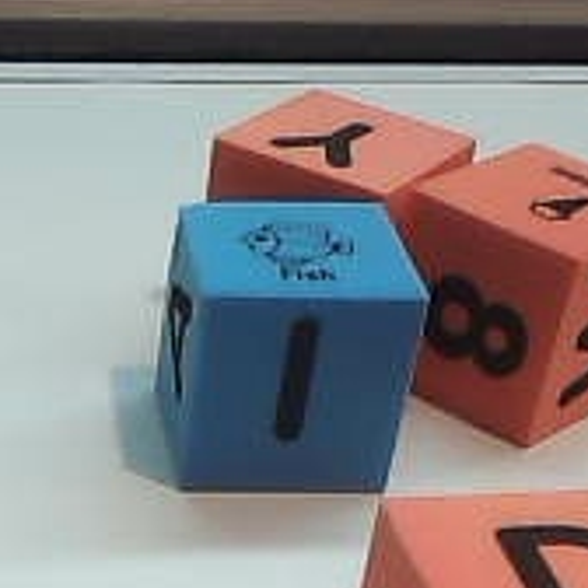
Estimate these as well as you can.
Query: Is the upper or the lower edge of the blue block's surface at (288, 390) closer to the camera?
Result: upper
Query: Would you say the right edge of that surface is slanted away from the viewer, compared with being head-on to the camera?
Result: yes
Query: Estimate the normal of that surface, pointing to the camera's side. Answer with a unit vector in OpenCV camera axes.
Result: (0.17, 0.45, -0.88)
